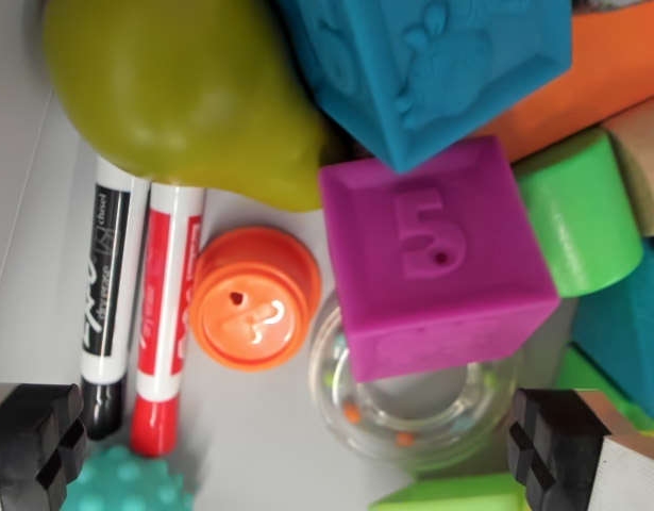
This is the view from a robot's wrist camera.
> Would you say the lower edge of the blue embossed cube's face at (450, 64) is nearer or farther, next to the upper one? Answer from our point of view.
farther
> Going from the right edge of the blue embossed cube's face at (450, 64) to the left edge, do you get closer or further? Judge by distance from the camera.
closer
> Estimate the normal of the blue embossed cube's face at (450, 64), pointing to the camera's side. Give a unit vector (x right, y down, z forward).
(0.40, 0.41, -0.82)
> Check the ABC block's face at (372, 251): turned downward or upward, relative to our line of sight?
upward
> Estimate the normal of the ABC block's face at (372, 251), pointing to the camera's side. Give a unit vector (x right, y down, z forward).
(-0.05, -0.33, -0.94)
